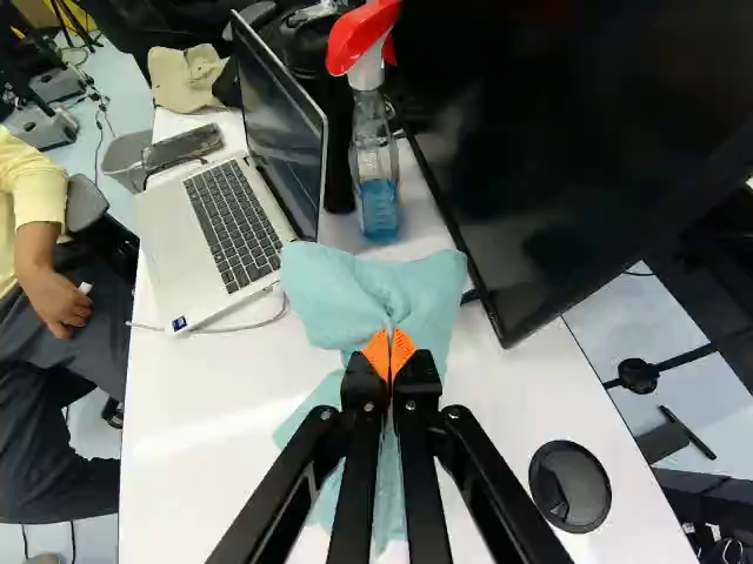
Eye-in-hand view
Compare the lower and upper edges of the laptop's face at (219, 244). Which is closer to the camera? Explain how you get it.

Normal (right, down, forward): (-0.08, -0.46, -0.88)
Result: lower

